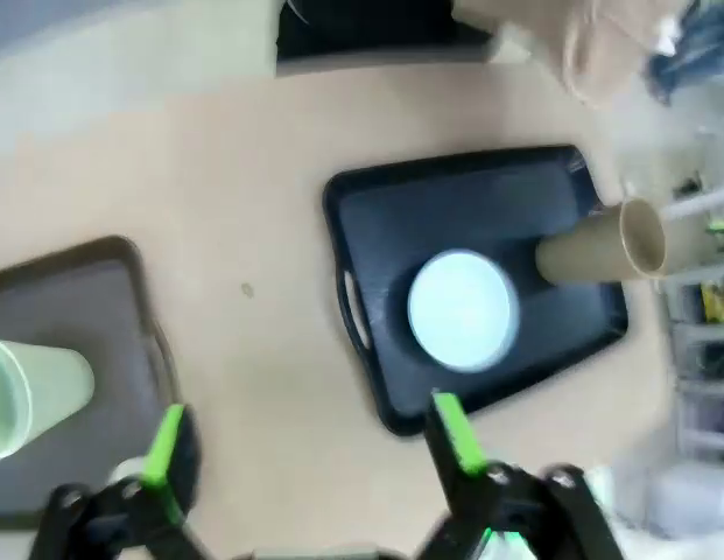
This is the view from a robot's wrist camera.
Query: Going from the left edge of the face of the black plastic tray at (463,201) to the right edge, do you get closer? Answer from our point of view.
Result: No
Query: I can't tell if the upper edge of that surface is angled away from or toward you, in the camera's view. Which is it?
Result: Away
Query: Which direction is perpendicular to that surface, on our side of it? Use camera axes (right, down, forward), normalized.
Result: [0.25, -0.13, -0.96]
